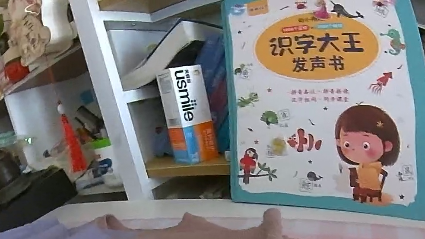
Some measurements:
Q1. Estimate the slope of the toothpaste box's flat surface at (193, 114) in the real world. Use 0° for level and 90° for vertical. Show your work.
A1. Normal (right, down, forward): x=0.57, y=-0.04, z=-0.82
Up: x=-0.19, y=-0.98, z=-0.08
Result: 89 degrees

